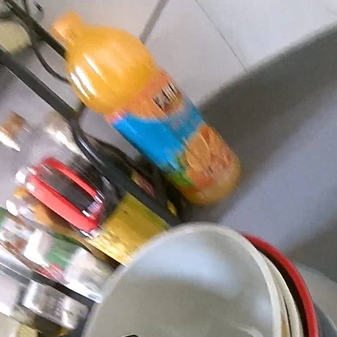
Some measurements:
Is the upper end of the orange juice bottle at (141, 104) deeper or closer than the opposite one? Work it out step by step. Ends: upper (56, 21); lower (227, 194)
Axis, lower to upper (right, down, forward): x=-0.67, y=-0.64, z=-0.38
Result: Closer
